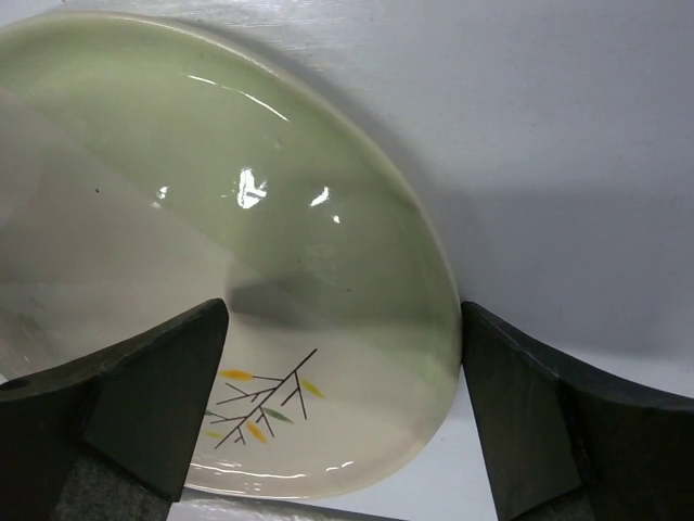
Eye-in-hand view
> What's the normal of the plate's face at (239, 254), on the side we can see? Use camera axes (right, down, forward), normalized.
(-0.16, 0.48, -0.86)
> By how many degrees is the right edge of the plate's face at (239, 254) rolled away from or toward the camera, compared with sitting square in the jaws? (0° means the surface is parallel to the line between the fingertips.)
Toward by 7°
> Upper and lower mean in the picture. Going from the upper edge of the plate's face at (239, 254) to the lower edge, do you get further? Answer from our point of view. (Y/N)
Y
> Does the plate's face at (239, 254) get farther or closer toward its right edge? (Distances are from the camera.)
Closer
